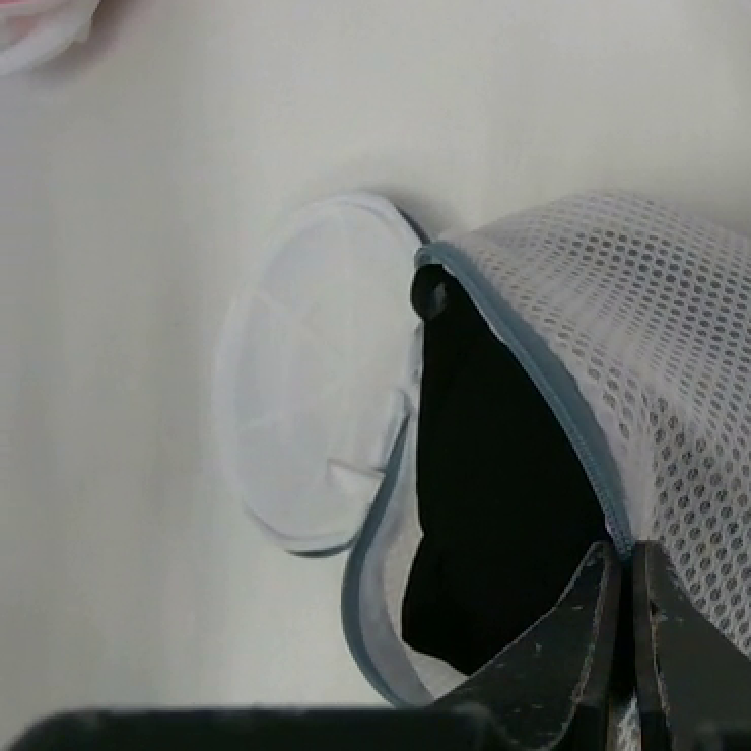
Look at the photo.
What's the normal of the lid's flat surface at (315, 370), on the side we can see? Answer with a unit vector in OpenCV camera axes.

x=-0.74, y=-0.08, z=-0.67

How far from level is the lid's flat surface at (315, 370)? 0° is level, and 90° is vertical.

1°

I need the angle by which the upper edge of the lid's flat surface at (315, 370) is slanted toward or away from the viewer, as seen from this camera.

8° away

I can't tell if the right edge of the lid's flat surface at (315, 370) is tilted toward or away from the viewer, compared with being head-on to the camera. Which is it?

toward

